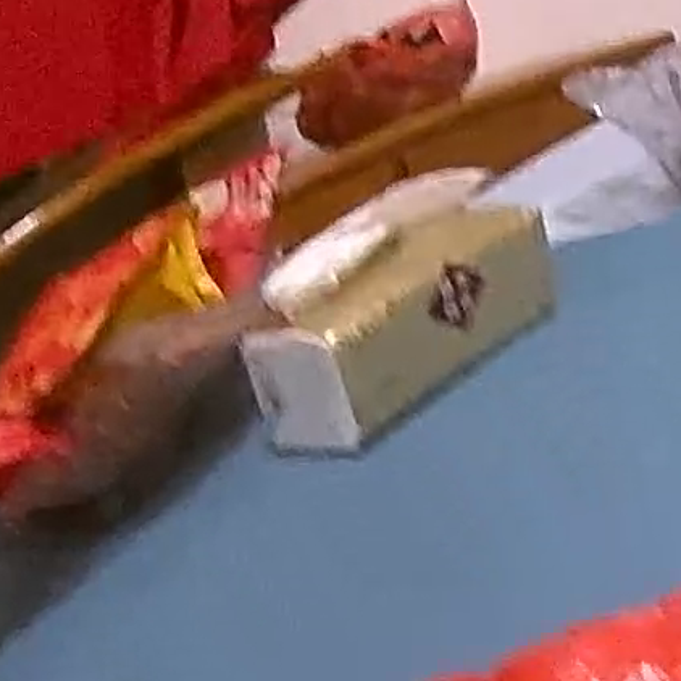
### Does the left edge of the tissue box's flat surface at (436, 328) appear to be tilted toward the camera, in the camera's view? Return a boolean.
True

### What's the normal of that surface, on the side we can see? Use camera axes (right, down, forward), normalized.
[0.51, 0.08, -0.86]

